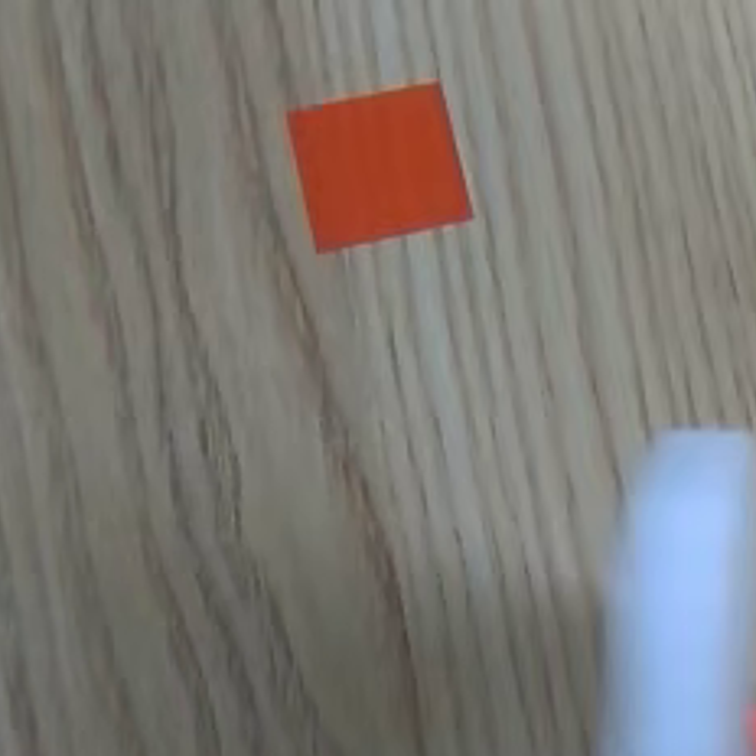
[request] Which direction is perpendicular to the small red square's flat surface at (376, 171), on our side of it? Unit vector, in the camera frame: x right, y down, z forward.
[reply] [-0.20, -0.44, -0.87]
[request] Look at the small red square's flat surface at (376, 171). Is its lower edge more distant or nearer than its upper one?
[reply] nearer
